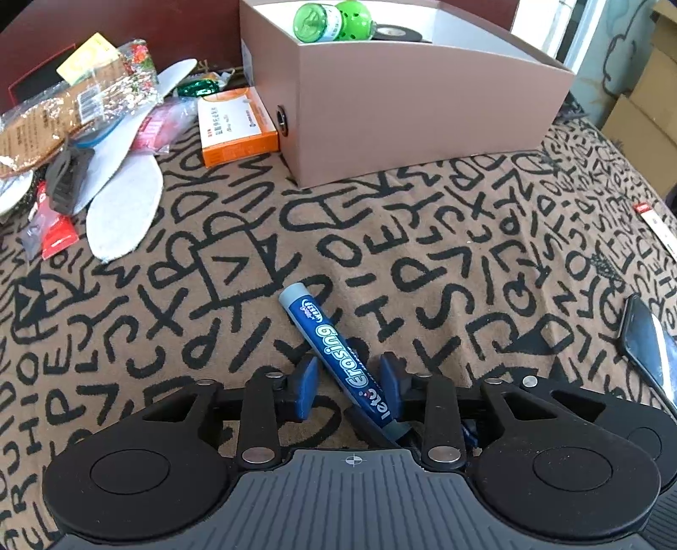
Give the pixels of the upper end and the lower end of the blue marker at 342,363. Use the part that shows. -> 288,286 and 399,438
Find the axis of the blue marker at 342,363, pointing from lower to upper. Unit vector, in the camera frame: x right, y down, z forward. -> [-0.56, -0.68, 0.48]
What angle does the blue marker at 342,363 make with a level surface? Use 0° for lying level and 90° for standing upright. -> 3°
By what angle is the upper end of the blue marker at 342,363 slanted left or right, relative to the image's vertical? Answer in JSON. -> {"direction": "left", "degrees": 36}
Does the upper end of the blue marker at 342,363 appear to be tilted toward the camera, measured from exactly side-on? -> no
